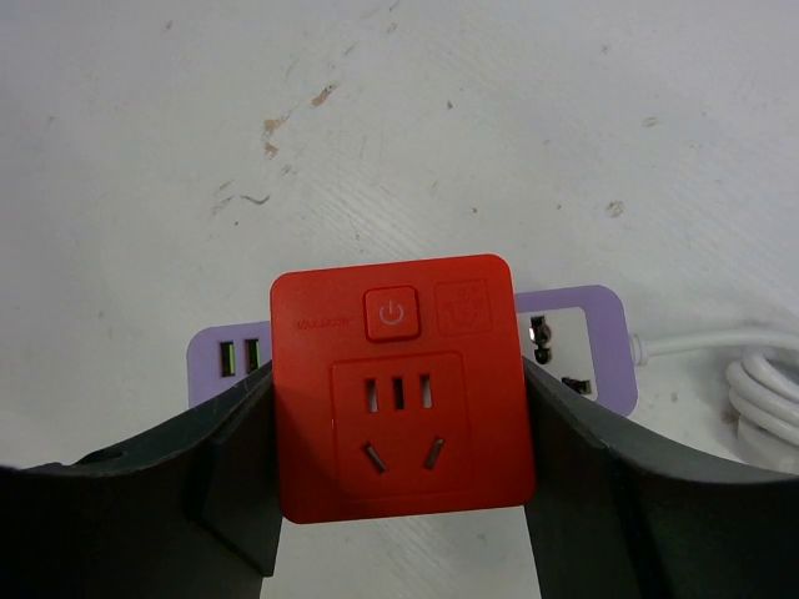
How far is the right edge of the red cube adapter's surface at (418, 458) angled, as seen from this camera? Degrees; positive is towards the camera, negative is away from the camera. 0
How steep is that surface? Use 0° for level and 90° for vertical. 9 degrees
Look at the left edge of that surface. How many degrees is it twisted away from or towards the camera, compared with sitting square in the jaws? 1 degree away from the camera
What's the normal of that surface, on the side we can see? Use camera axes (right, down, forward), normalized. x=-0.04, y=-0.19, z=-0.98
